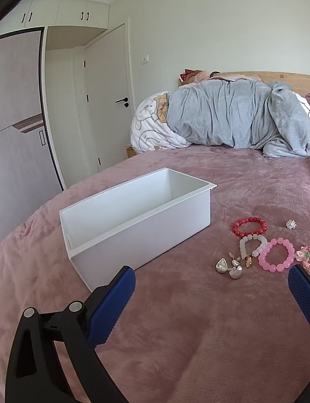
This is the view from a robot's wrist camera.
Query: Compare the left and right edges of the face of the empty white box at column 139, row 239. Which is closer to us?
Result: The left edge
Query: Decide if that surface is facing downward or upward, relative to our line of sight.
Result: Downward
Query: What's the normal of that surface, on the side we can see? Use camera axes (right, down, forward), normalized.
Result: x=0.53, y=0.39, z=-0.76
